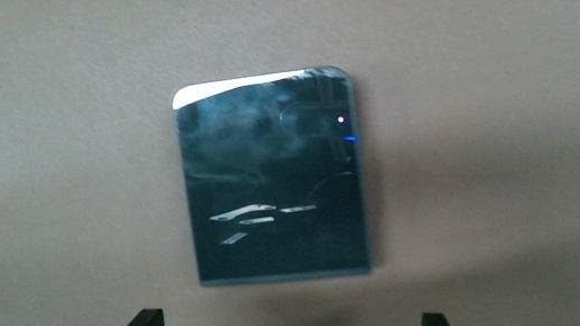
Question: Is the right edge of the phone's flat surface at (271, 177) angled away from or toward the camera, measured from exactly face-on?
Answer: toward the camera

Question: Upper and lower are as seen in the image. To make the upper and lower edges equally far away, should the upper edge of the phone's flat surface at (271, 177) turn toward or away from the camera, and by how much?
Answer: turn it 7° away from the camera

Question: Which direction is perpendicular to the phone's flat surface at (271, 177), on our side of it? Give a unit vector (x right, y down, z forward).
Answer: [-0.19, 0.09, -0.98]

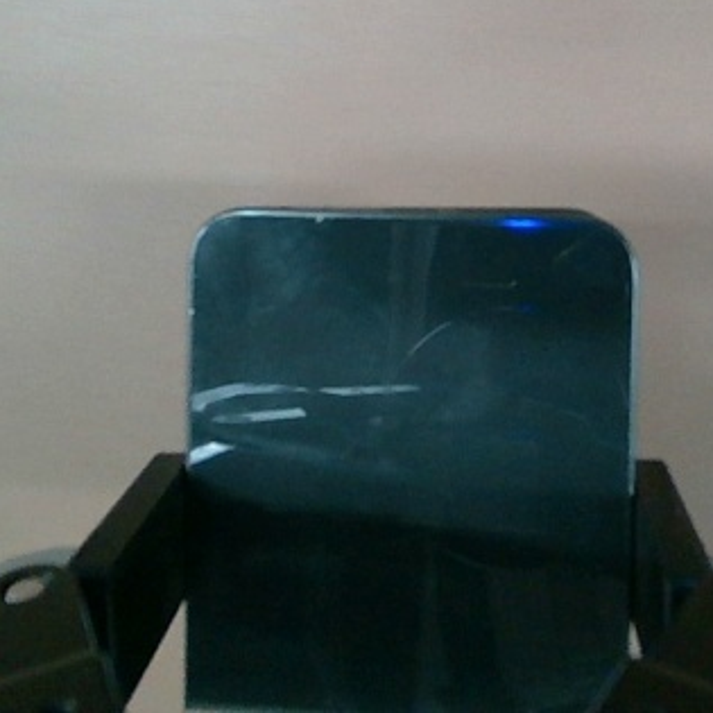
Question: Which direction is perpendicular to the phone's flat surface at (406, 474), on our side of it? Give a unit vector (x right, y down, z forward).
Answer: [-0.16, 0.17, -0.97]

